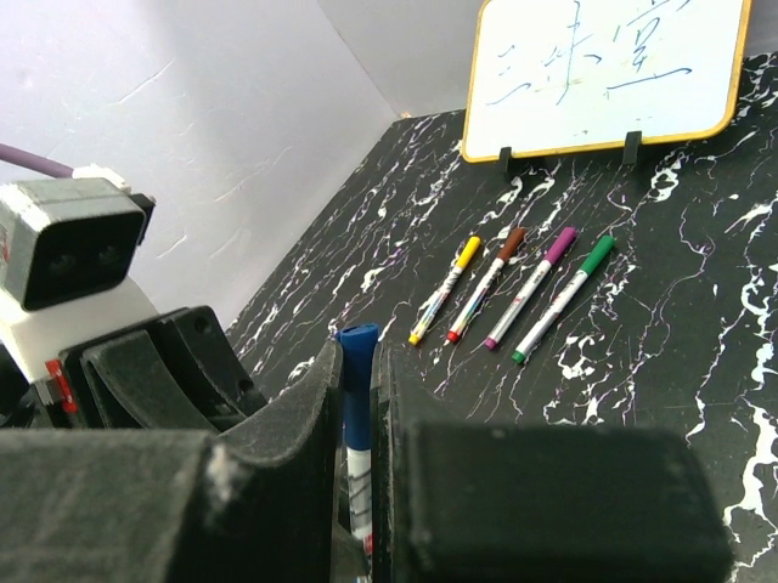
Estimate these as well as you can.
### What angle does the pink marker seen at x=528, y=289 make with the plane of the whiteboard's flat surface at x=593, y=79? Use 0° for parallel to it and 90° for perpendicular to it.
31 degrees.

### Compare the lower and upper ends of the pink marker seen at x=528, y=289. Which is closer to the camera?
The lower end.

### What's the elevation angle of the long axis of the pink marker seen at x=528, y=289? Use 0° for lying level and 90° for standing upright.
1 degree.

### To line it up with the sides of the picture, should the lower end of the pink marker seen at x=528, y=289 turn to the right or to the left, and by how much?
Turn it 36 degrees to the right.

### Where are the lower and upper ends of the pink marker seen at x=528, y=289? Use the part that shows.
x=487, y=347 and x=572, y=227

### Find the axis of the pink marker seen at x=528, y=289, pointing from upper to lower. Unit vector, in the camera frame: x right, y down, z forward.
x=-0.61, y=0.77, z=-0.20

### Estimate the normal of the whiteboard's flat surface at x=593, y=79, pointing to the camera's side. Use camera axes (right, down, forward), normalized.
x=-0.74, y=-0.09, z=-0.66

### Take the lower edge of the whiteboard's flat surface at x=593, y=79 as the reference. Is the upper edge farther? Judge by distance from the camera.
Yep.

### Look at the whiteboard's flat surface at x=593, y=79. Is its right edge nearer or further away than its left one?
Nearer.

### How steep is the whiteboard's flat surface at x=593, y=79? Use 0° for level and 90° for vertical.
32 degrees.

